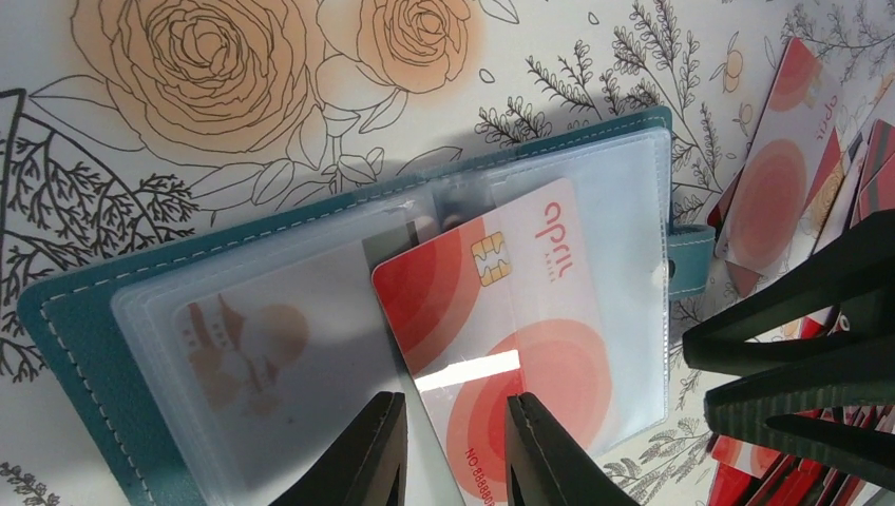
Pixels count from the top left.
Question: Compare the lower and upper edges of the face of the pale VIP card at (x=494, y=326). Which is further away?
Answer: lower

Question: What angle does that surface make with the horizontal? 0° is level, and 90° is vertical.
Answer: 3 degrees

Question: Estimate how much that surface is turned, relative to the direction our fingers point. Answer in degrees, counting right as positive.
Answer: 27

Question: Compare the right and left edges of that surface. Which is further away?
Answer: right

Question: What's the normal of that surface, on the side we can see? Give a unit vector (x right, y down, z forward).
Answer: x=0.43, y=0.21, z=-0.88

